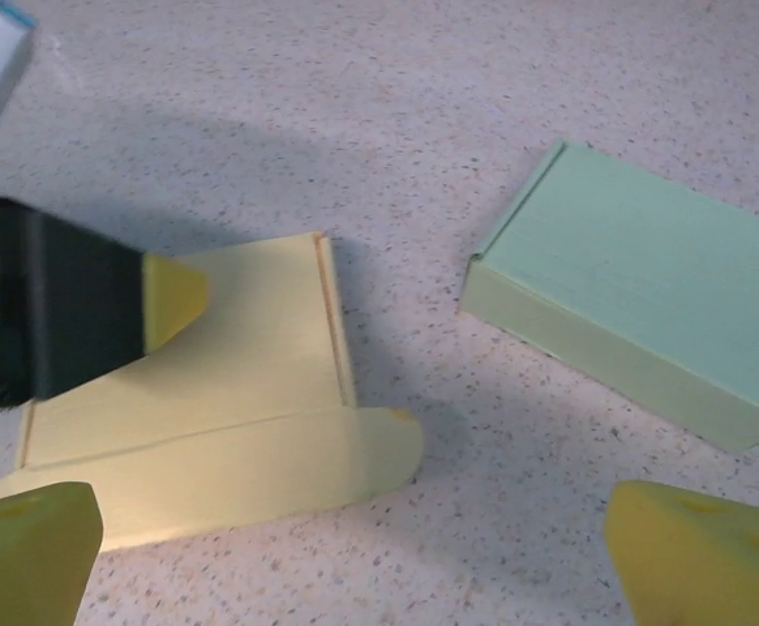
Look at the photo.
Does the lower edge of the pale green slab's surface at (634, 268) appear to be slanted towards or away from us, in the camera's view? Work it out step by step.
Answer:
Normal (right, down, forward): [-0.03, -0.50, -0.87]
Result: towards us
